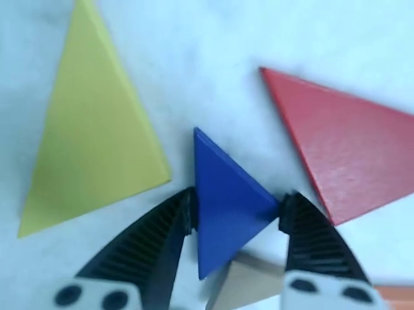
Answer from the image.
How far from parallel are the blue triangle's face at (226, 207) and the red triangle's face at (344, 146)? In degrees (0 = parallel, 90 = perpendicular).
2°
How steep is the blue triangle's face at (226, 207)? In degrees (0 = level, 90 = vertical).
1°
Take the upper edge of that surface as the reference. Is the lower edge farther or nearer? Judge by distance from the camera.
Farther
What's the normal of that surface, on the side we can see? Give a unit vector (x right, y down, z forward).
(-0.05, 0.33, -0.94)
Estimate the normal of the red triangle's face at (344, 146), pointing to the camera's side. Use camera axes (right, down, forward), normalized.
(-0.07, 0.31, -0.95)
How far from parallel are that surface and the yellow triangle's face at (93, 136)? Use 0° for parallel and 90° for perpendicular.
1°
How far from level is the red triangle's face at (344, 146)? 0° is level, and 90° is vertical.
2°
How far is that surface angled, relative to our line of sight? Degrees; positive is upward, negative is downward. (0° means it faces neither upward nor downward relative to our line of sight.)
-18
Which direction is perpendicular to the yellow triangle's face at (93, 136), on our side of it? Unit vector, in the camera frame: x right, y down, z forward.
(-0.08, 0.32, -0.94)
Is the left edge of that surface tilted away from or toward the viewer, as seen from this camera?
Away
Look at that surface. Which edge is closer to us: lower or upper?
Upper
